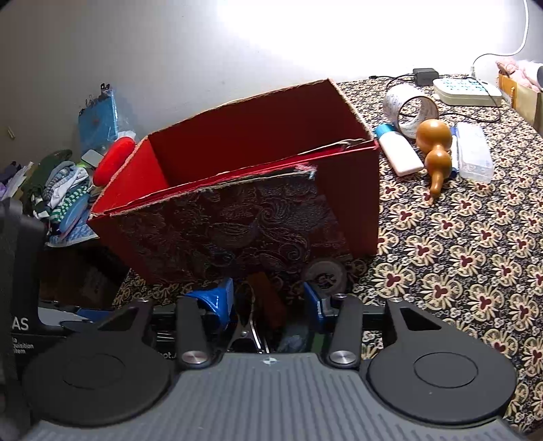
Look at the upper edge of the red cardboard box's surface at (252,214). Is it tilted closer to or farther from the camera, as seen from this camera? closer
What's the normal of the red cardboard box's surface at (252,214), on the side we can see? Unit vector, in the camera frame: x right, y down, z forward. x=-0.05, y=0.69, z=-0.72
